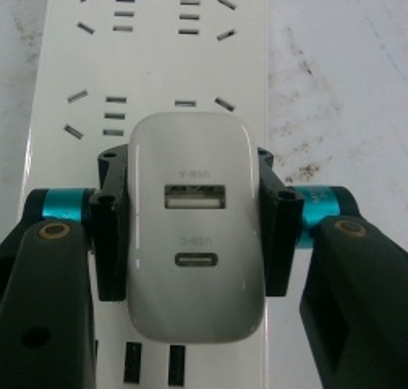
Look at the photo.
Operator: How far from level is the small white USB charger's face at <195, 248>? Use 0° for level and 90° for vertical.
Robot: 4°
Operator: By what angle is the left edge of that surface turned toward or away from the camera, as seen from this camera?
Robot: 3° toward the camera
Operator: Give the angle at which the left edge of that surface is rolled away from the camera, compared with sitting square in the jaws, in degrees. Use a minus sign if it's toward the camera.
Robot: 4
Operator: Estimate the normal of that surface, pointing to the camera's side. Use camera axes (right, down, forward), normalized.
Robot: x=0.07, y=-0.15, z=-0.99
